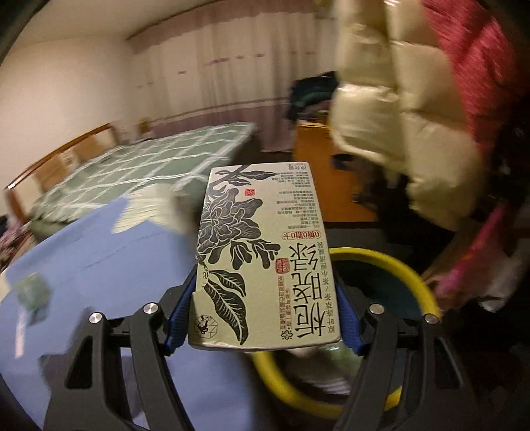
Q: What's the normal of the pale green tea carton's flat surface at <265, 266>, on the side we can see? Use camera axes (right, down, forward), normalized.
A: [-0.04, -0.57, -0.82]
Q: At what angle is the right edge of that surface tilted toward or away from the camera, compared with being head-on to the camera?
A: toward by 2°
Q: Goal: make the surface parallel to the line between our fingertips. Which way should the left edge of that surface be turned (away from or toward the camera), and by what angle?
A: turn it toward the camera by 3°
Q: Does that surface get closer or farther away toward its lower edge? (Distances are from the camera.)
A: closer
